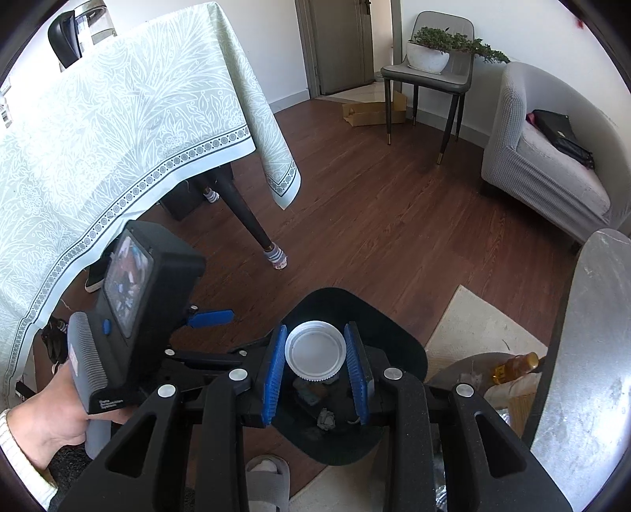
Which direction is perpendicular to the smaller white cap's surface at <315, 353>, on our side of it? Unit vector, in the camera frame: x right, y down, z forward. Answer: x=0.06, y=-0.55, z=-0.83
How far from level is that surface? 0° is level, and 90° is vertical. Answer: 11 deg.
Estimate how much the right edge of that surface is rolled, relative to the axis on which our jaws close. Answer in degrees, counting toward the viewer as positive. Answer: -3
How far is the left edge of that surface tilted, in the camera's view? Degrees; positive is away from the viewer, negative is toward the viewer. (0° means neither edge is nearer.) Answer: -3
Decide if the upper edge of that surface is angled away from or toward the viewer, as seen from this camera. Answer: Away.
